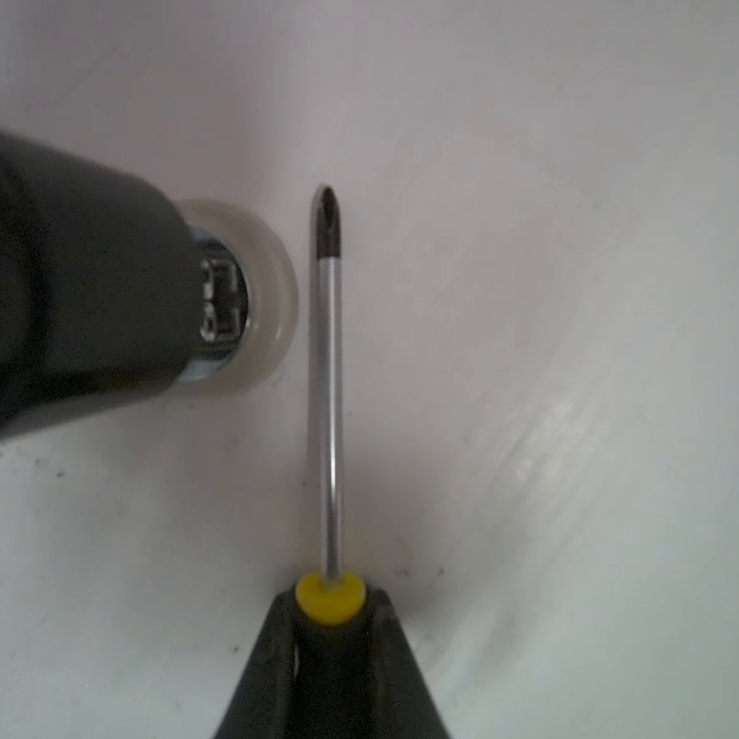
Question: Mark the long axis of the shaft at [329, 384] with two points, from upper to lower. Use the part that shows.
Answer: [325, 186] and [332, 586]

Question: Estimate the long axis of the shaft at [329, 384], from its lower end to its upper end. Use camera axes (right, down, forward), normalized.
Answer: x=0.00, y=-0.99, z=-0.16

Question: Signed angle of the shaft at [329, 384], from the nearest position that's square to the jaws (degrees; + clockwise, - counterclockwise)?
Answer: -1

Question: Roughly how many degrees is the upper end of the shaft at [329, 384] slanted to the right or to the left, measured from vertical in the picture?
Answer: 1° to the left

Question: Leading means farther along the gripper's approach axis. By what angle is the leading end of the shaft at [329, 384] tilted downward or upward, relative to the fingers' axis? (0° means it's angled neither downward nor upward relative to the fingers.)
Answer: 73° upward

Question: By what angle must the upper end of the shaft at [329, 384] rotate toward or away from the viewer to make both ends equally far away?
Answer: turn it 13° away from the viewer

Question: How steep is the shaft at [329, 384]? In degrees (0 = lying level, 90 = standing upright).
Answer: 0°

